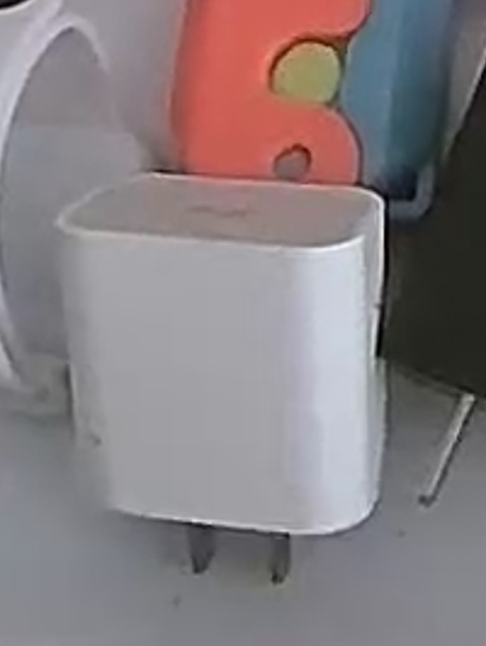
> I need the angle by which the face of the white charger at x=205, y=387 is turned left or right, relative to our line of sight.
16 degrees left
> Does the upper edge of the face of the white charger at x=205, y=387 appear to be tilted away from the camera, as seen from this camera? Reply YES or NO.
NO
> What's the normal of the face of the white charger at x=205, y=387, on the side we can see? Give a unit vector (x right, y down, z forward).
[-0.23, 0.37, -0.90]
